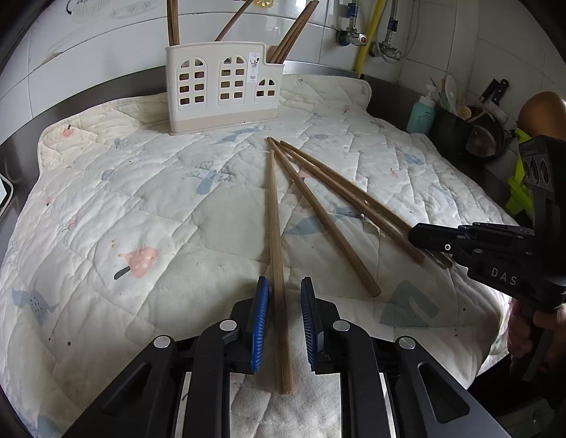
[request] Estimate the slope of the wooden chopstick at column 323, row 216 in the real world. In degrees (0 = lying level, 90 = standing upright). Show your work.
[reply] Ends: upper column 265, row 139; lower column 377, row 296
Axis, lower to upper (right, down, forward): x=-0.35, y=-0.66, z=0.66
Up: x=0.10, y=-0.73, z=-0.67
Result: 0 degrees
